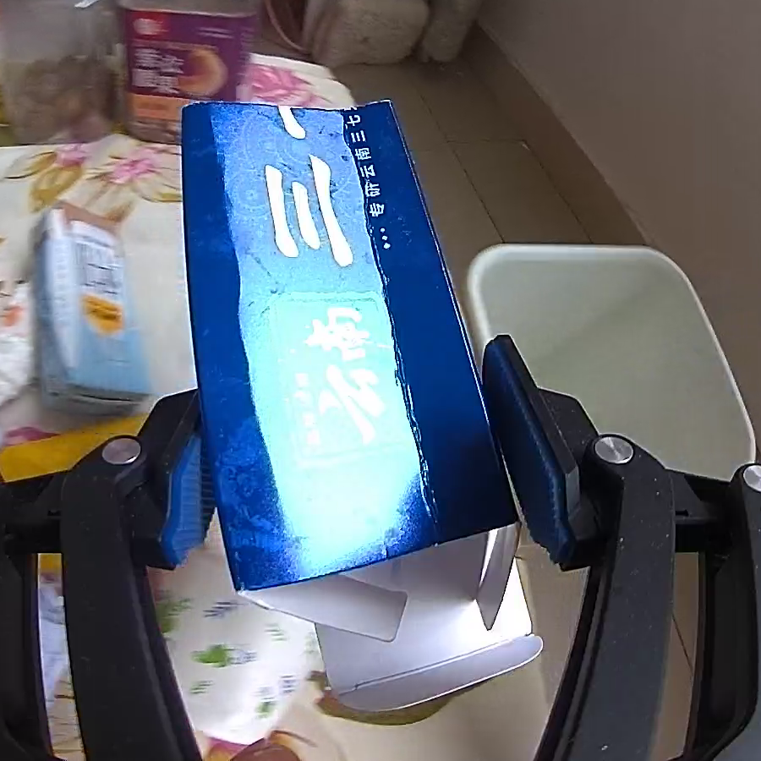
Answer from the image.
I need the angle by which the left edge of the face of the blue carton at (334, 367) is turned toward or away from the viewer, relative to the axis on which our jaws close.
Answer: 12° toward
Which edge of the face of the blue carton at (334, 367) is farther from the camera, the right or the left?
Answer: right
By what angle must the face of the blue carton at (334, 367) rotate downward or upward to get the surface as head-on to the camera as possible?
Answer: turn it 15° down
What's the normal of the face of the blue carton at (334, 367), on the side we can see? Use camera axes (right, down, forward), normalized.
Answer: x=0.23, y=-0.23, z=-0.94
